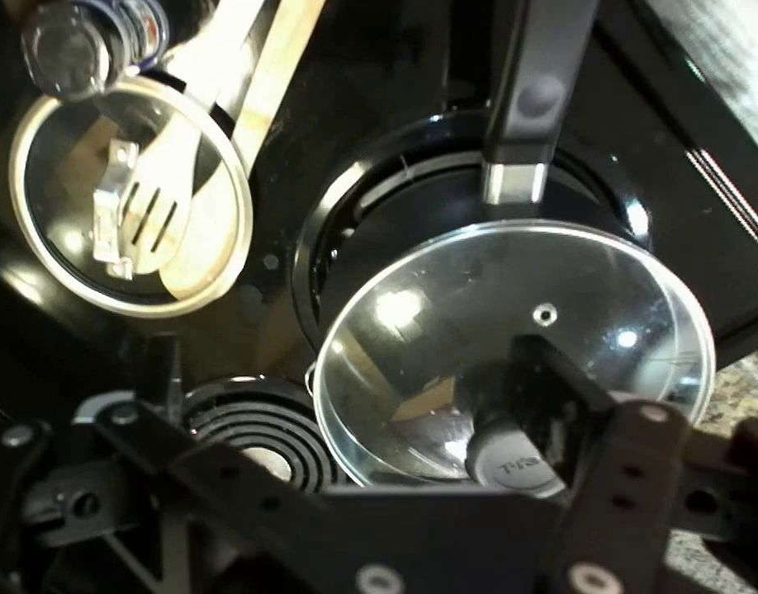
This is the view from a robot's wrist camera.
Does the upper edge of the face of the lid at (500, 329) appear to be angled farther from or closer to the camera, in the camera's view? closer
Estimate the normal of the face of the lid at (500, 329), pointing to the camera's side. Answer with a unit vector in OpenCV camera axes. [-0.01, 0.51, -0.86]
